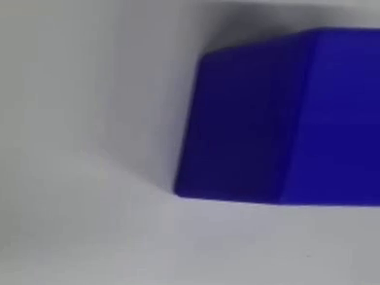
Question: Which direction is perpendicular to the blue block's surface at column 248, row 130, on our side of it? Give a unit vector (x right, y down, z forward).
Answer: x=-0.84, y=-0.09, z=-0.54

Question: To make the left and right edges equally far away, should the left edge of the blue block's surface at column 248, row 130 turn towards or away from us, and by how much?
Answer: Turn it towards us by 54 deg

